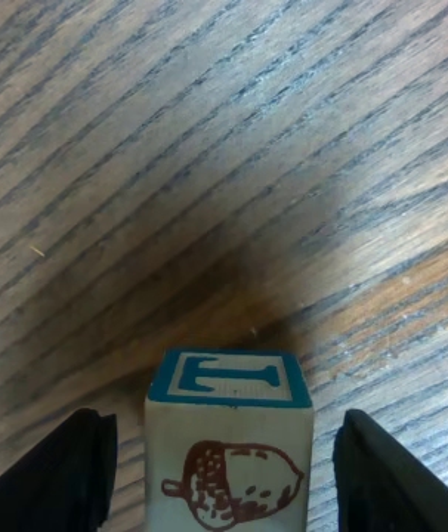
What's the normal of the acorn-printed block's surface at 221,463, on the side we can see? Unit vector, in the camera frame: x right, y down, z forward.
(-0.02, 0.15, -0.99)
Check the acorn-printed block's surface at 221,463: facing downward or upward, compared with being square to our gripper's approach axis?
upward
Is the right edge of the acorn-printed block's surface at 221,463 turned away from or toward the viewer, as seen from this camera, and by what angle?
2° toward the viewer
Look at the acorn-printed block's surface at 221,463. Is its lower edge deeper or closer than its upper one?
deeper
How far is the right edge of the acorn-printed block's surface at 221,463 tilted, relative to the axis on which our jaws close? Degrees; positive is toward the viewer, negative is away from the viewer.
3
